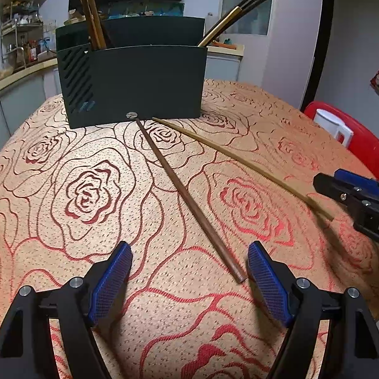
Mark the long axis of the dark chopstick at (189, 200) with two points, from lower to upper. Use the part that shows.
(243, 282) and (135, 119)
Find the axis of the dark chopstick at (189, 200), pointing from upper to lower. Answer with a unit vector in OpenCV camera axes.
(0.45, 0.65, -0.62)
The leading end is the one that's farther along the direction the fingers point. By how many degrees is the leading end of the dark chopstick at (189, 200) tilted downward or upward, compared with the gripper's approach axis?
32 deg up
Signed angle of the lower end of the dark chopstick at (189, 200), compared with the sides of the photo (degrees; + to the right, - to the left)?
34
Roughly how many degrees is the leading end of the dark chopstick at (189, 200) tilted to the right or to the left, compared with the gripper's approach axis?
30 deg left
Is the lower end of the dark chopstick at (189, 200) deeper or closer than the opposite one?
closer
